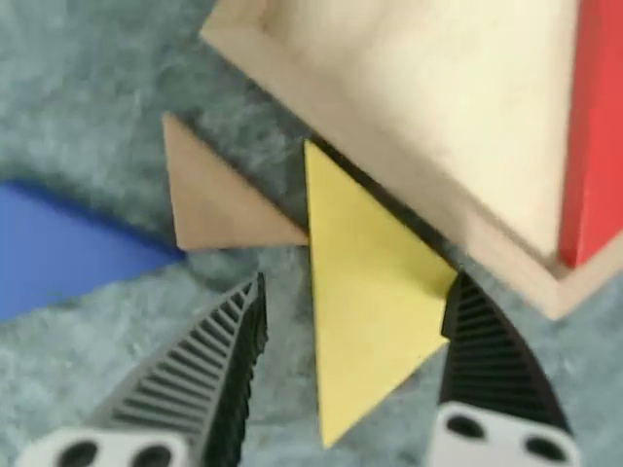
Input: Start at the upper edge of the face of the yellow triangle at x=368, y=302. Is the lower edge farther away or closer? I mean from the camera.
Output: Farther away
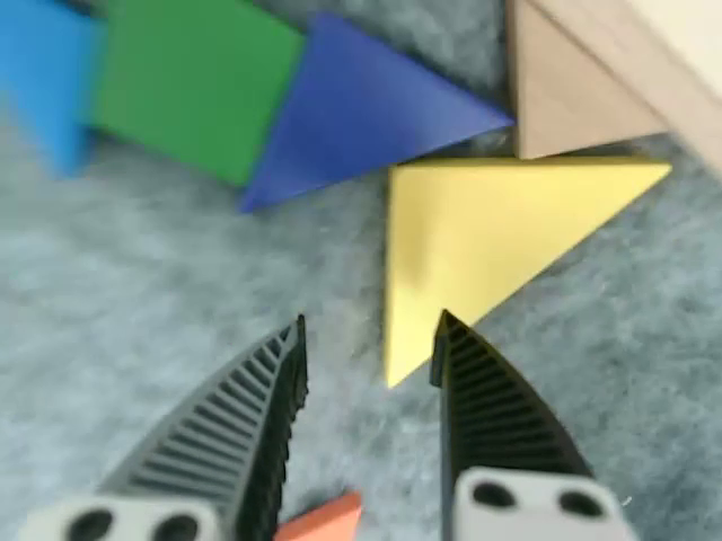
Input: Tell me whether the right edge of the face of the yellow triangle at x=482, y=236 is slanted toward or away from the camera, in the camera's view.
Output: Away
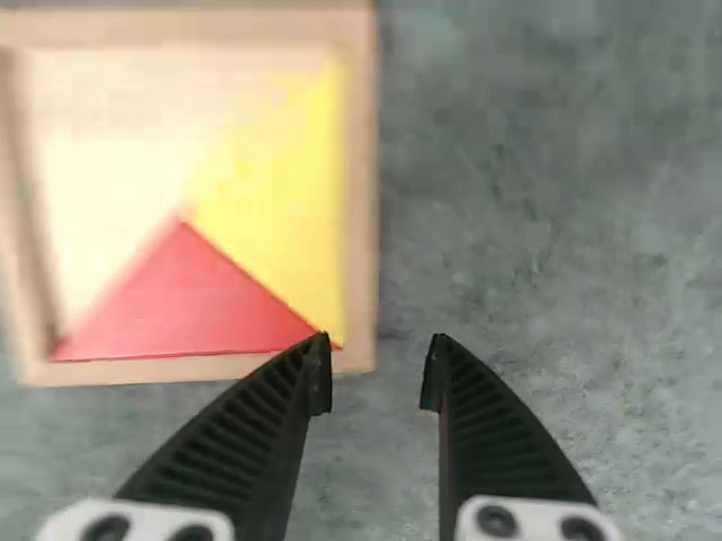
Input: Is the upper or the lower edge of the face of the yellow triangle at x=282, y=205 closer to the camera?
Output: Upper
